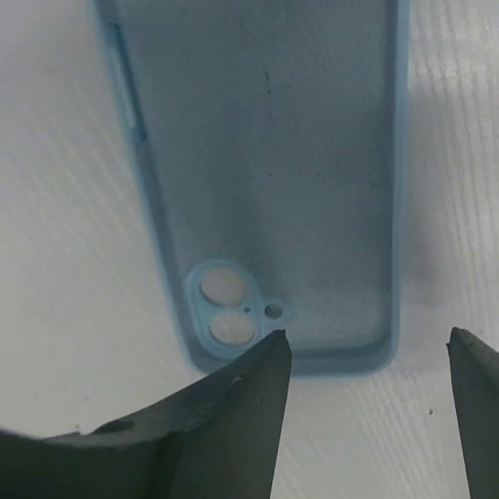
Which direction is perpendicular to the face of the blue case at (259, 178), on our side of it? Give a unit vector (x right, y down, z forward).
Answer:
[-0.18, 0.44, -0.88]
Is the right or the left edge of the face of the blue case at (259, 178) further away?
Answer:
left
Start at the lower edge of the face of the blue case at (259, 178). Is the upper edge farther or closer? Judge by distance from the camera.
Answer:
closer
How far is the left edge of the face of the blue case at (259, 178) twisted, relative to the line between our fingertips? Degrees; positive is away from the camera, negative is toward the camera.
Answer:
-3
